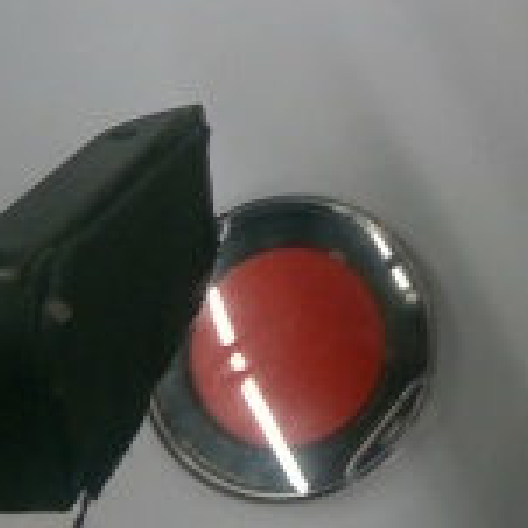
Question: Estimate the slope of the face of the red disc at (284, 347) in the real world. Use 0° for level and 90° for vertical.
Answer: 2 deg

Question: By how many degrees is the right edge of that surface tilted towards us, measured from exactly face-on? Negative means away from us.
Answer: 9

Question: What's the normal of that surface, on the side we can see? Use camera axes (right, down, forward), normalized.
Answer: [-0.18, -0.10, -0.98]

